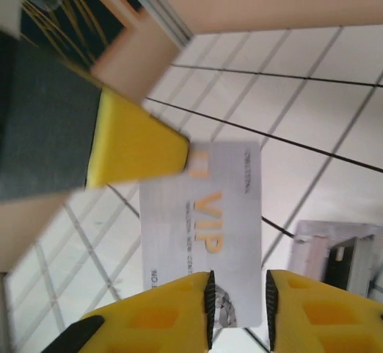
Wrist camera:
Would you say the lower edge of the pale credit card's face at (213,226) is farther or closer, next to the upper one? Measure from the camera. farther
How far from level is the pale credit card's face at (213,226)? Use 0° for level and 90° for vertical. 50 deg
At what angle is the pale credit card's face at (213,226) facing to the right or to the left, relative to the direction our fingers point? 2 deg right
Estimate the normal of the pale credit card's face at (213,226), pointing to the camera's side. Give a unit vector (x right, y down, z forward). x=-0.13, y=0.08, z=-0.99
